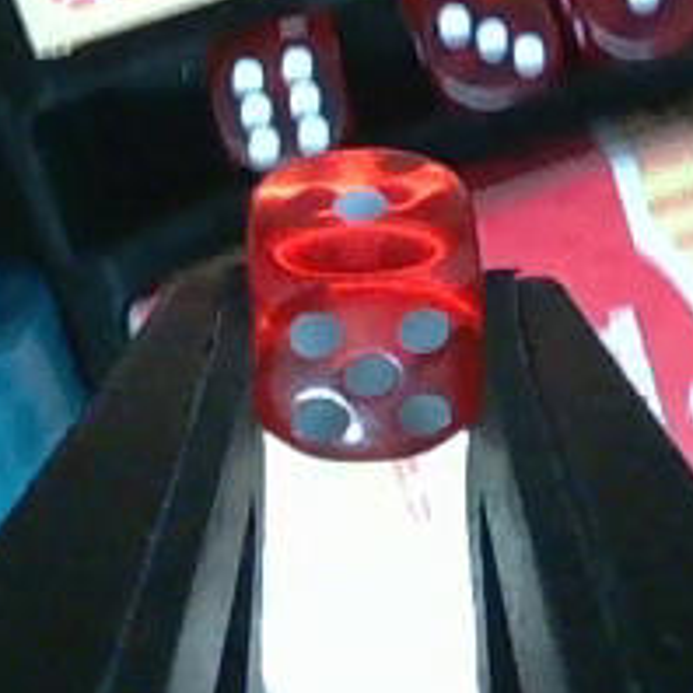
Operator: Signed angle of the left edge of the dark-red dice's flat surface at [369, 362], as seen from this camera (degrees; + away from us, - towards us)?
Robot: -2
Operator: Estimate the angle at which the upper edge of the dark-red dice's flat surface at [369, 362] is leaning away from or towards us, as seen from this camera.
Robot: Towards by 27 degrees
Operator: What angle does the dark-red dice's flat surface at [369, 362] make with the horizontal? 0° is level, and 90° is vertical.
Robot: 5 degrees
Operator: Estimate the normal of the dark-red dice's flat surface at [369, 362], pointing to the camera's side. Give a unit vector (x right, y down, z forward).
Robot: [0.02, 0.44, -0.90]
